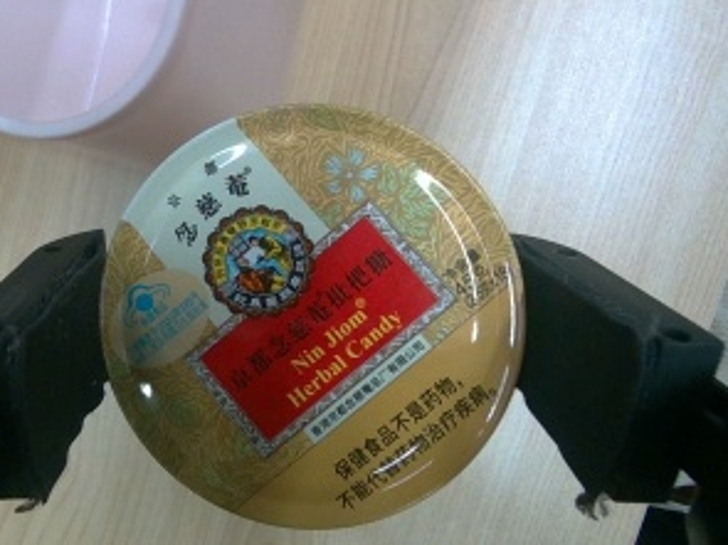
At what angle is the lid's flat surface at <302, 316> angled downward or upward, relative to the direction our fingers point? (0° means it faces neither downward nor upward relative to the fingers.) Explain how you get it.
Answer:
Normal (right, down, forward): x=0.11, y=0.11, z=-0.99
Fingers: x=-0.19, y=-0.34, z=0.92
Result: 14° up.
